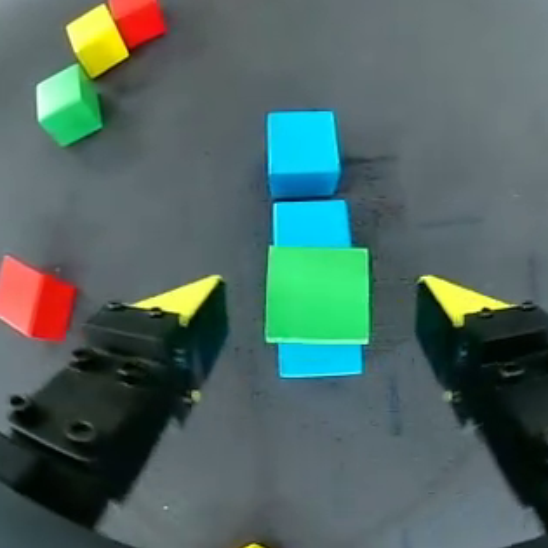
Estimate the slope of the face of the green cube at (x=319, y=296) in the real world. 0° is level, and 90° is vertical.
5°

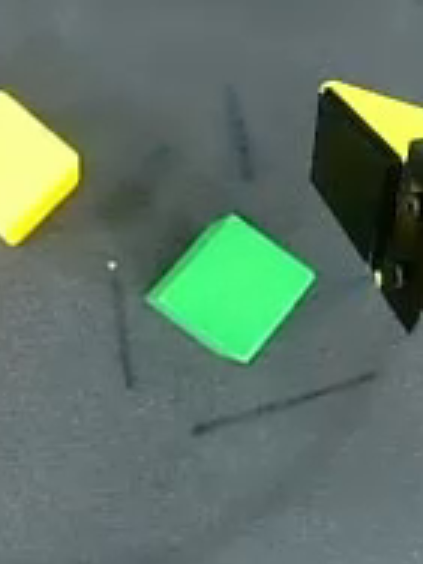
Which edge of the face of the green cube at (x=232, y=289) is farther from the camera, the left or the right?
the right edge

